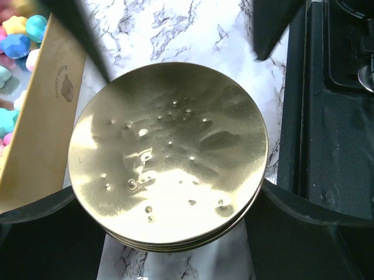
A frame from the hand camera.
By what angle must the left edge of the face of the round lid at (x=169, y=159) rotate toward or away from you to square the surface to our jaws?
turn it 2 degrees toward me
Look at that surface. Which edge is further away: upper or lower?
upper
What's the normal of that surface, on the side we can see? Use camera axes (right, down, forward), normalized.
[-0.04, -0.43, -0.90]
